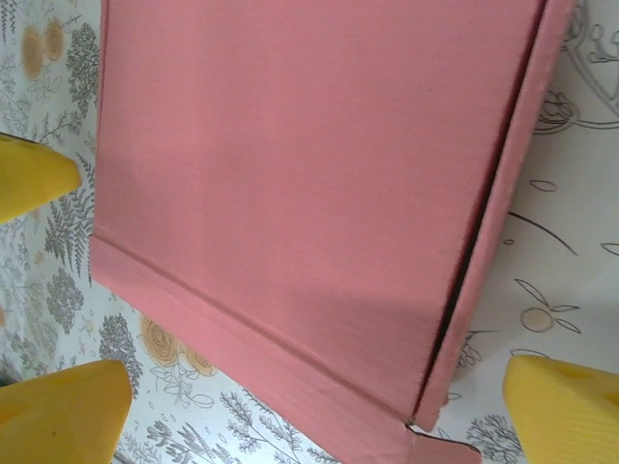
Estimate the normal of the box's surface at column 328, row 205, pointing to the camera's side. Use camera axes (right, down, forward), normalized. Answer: (-0.58, 0.09, -0.81)
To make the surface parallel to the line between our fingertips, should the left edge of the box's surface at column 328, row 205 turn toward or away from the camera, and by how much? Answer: turn it 35 deg toward the camera
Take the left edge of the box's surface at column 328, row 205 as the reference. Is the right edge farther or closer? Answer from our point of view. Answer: closer
